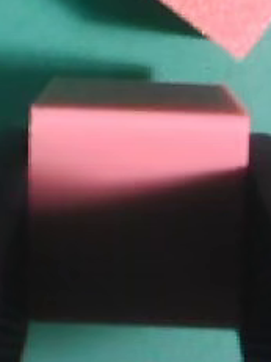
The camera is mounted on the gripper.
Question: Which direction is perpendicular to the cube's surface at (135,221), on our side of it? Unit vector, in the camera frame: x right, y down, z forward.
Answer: (-0.01, 0.29, -0.96)

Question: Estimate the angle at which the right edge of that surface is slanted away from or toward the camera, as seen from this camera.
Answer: 1 degree toward

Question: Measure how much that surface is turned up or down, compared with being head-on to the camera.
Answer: 19 degrees down

